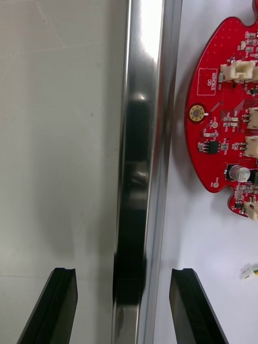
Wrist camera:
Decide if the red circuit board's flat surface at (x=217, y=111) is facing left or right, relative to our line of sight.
right
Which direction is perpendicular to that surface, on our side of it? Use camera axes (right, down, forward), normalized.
x=0.10, y=0.27, z=-0.96
